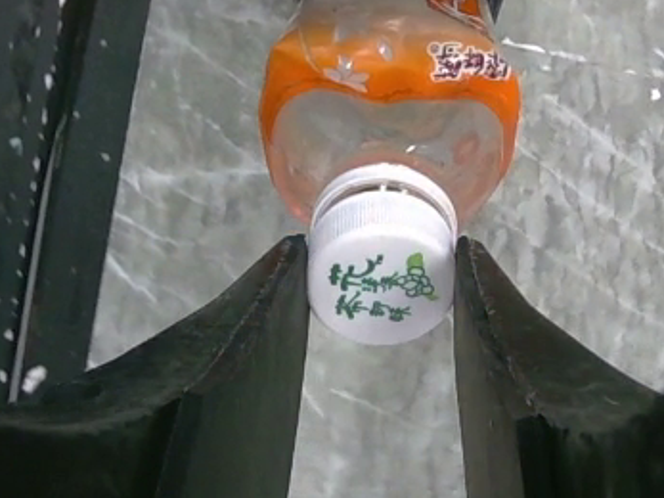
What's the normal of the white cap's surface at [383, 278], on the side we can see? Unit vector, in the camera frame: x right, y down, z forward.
(-0.01, 0.50, -0.87)
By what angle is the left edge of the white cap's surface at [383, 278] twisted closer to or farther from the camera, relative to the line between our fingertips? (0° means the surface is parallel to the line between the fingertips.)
Closer by 5 deg.
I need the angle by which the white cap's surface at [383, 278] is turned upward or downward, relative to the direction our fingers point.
Up by 26 deg.
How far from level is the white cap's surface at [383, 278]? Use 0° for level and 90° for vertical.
17 deg.
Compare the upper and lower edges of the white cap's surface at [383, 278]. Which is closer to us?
Upper.
